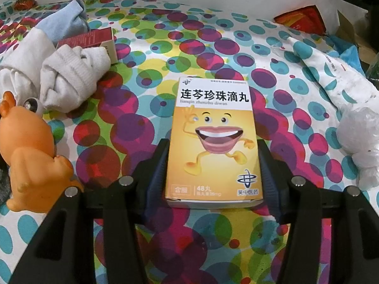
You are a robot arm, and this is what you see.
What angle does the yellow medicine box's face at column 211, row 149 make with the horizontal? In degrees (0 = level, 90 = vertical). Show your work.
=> Normal (right, down, forward): (-0.03, -0.41, -0.91)
Up: (0.06, -0.44, -0.90)
Result: 5°
